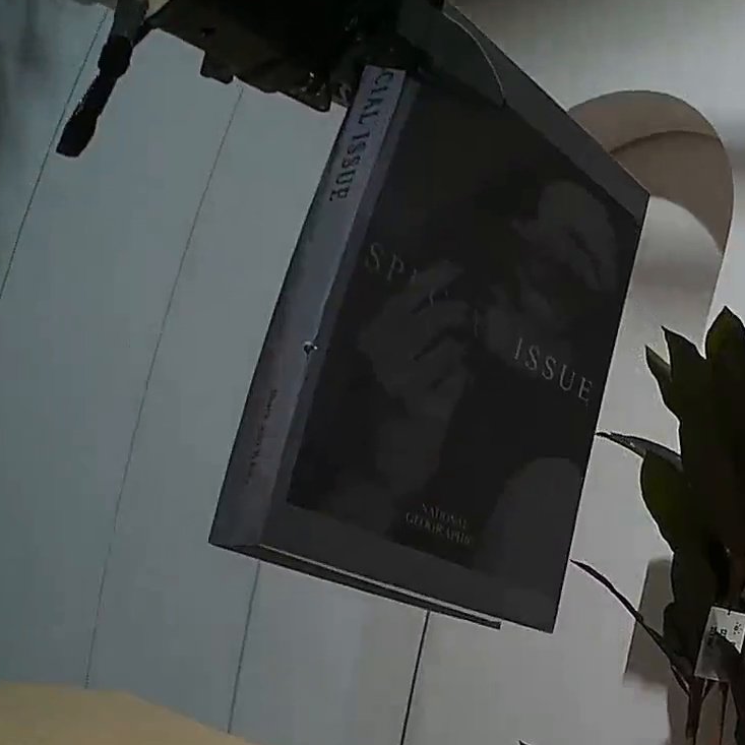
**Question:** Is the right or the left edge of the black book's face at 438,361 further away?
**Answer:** The right edge

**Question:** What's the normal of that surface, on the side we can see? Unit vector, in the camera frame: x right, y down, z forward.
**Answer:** [0.61, -0.07, -0.79]

